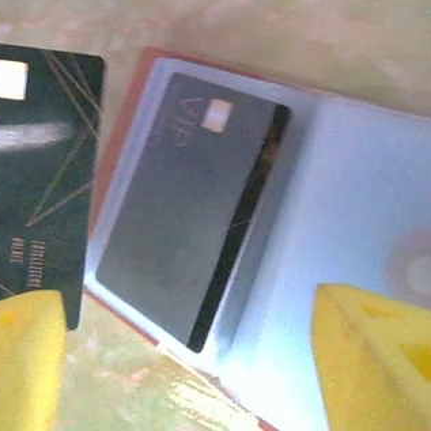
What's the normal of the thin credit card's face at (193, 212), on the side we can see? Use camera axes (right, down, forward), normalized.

x=-0.54, y=-0.08, z=-0.84

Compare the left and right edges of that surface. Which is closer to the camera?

right

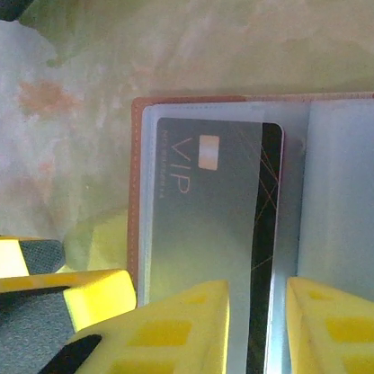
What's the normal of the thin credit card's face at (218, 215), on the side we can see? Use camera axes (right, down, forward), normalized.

x=-0.75, y=0.08, z=-0.66

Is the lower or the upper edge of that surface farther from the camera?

lower

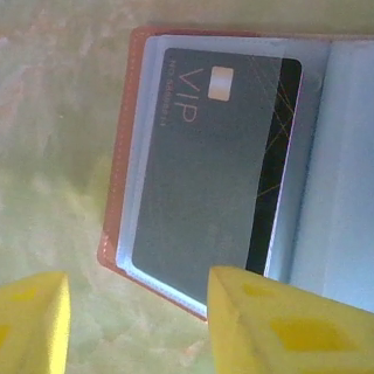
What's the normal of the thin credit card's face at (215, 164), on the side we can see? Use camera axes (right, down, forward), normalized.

x=-0.61, y=0.07, z=-0.79

